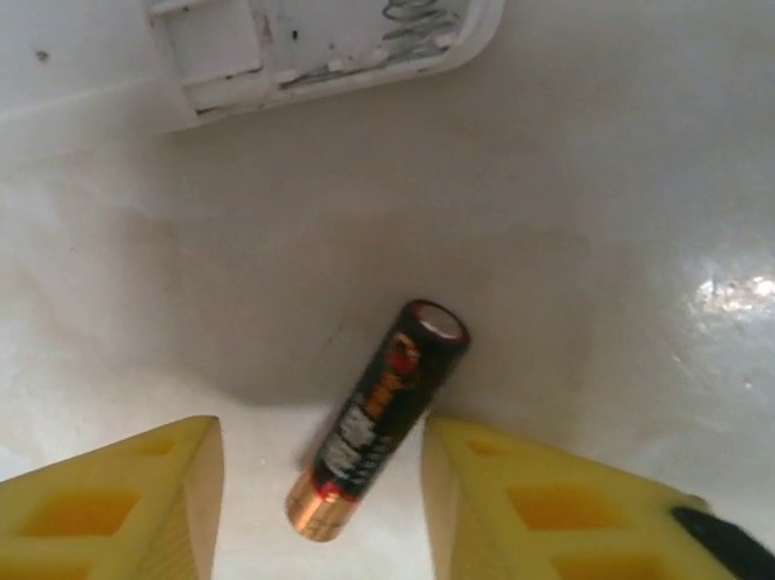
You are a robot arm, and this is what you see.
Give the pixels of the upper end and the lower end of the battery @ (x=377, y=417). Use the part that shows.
(x=446, y=309) and (x=301, y=534)
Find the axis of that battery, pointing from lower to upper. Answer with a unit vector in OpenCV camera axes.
[0.44, -0.77, -0.47]
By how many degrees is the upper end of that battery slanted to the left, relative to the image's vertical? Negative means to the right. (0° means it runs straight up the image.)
-33
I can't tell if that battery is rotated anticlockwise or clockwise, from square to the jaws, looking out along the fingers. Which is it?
Clockwise
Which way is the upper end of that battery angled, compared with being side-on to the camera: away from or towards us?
Towards
